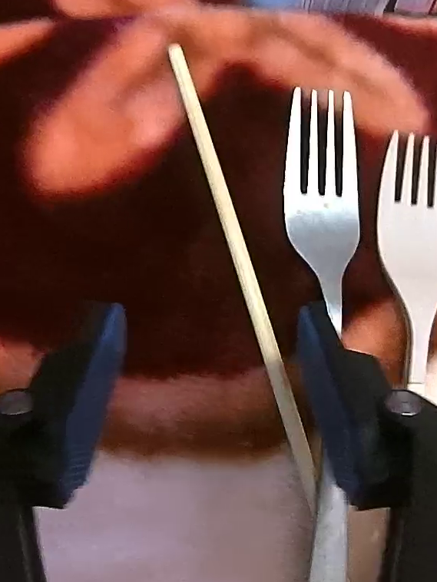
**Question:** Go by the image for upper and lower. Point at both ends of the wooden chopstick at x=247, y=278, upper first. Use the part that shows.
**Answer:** x=172, y=44 and x=319, y=509

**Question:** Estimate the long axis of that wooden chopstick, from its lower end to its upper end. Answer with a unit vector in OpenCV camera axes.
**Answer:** (-0.28, -0.95, 0.13)

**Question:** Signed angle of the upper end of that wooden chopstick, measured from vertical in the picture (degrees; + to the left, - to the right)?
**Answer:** 18

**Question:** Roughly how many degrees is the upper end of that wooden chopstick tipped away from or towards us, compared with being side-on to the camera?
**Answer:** away from us by 10°

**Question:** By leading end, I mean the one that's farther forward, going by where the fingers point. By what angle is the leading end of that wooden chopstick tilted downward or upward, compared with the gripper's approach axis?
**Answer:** upward by 54°

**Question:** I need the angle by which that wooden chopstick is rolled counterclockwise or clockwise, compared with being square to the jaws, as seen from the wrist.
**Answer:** counterclockwise by 20°

